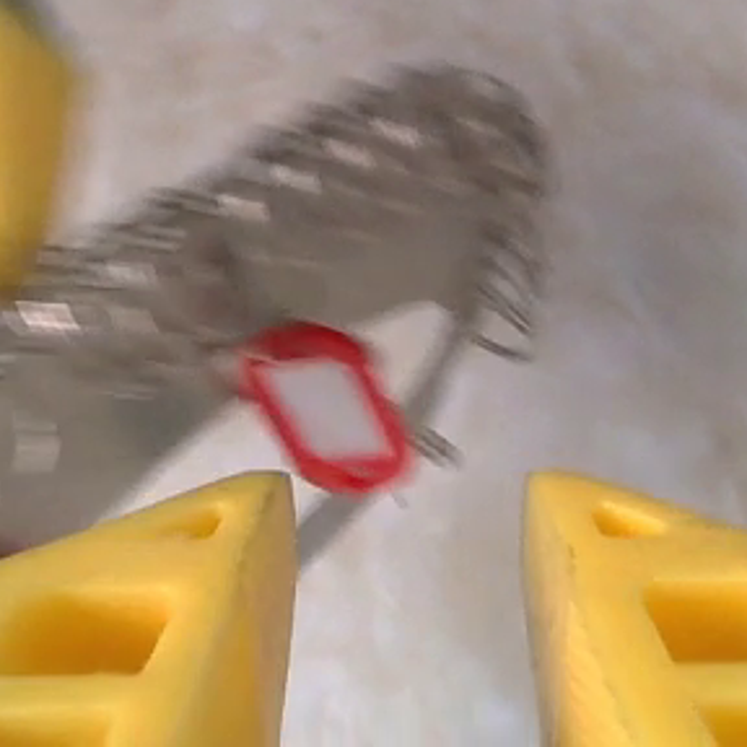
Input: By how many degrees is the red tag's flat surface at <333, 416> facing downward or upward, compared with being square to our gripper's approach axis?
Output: 5° down.
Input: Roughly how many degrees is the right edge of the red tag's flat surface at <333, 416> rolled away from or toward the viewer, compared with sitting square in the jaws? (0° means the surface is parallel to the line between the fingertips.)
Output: 10° away.
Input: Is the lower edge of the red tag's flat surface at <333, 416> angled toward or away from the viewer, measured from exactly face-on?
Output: Away.
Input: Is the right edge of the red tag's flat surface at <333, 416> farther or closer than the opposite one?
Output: Farther.
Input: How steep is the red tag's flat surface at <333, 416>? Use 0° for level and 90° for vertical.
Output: 77°.
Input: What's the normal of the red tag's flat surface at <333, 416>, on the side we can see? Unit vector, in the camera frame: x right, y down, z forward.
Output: (0.15, 0.68, -0.71)
